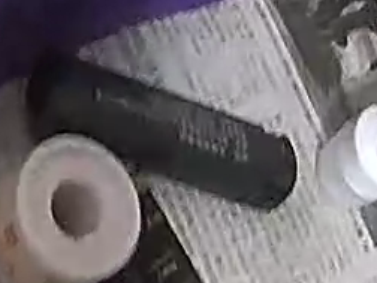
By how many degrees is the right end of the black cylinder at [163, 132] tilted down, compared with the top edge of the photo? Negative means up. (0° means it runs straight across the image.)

22

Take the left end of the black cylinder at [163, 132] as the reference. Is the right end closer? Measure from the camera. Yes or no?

no

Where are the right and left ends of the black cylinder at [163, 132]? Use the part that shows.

[295, 187] and [29, 77]

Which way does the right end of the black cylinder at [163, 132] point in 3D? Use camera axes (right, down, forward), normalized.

(0.81, 0.33, 0.49)

